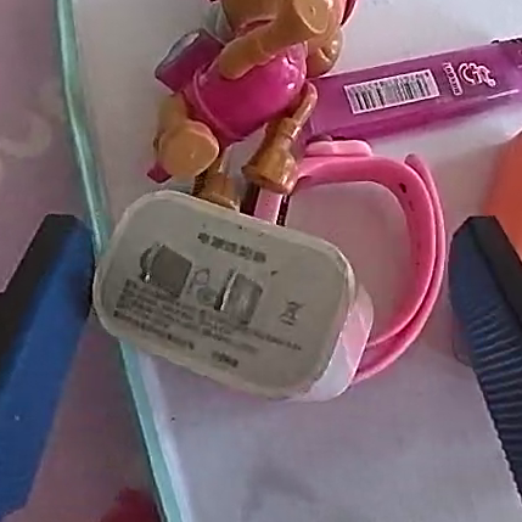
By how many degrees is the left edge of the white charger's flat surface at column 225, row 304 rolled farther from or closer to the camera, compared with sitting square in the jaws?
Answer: Farther by 12 degrees.
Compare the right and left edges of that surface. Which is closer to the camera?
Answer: Right.
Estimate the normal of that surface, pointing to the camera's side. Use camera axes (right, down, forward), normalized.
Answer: x=-0.21, y=-0.07, z=-0.98
